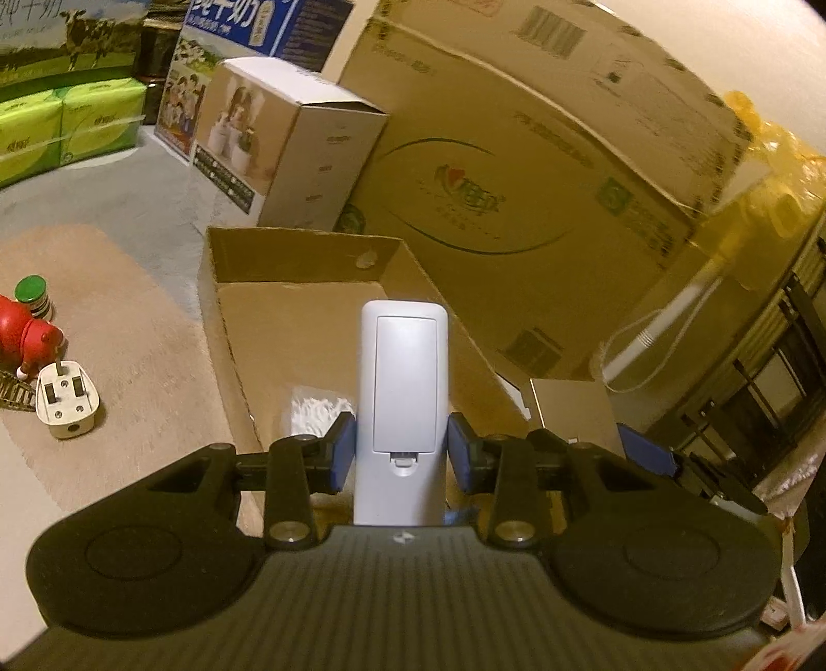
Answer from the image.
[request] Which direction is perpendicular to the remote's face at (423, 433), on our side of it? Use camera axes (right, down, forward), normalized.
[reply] x=0.04, y=-0.17, z=-0.99
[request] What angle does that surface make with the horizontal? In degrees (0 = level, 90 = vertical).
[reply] 43 degrees
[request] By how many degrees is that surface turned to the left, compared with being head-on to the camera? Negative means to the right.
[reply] -4
